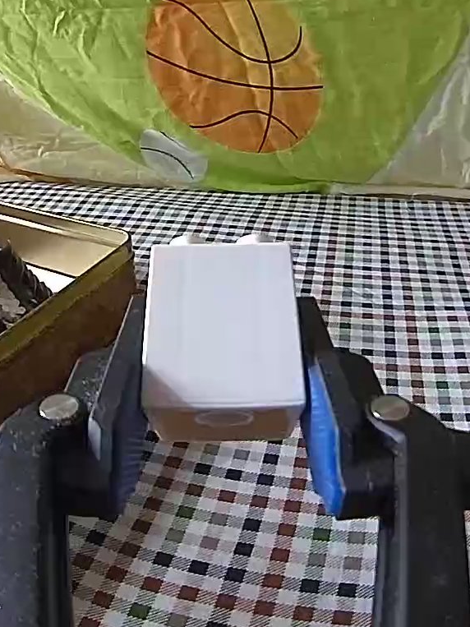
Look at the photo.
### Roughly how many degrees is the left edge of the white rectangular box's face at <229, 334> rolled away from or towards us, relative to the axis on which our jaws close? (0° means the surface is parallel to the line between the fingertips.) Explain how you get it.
Normal (right, down, forward): x=0.03, y=-0.43, z=-0.90
Line between the fingertips: x=1.00, y=0.00, z=0.03
Result: 0 deg

